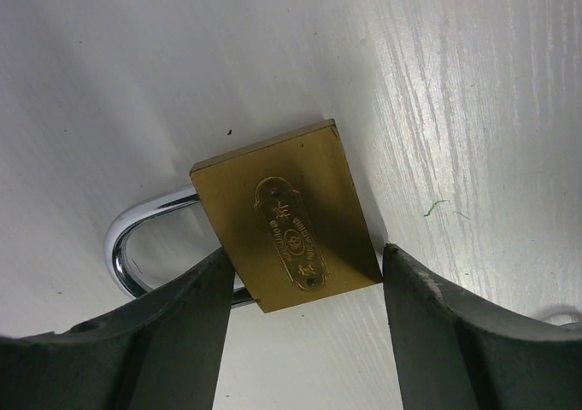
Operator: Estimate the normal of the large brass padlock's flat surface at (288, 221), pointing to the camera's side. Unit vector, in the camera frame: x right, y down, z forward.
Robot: [-0.04, 0.46, -0.89]
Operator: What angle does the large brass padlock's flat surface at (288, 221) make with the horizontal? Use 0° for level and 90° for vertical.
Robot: 1°
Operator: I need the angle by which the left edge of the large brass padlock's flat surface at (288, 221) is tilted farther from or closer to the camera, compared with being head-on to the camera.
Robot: Farther from the camera by 3°
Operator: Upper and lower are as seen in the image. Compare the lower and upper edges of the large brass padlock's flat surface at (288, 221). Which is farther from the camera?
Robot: The lower edge
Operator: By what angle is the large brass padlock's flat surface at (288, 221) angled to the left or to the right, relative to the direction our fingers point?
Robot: 0°
